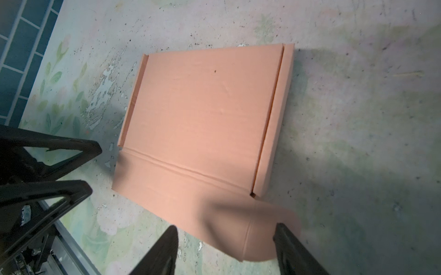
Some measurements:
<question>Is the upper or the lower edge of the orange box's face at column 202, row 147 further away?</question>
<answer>upper</answer>
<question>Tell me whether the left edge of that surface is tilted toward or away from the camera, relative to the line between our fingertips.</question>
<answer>away</answer>
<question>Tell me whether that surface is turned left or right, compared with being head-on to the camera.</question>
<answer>left</answer>
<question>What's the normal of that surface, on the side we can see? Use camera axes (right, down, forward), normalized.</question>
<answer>[-0.42, -0.20, -0.88]</answer>
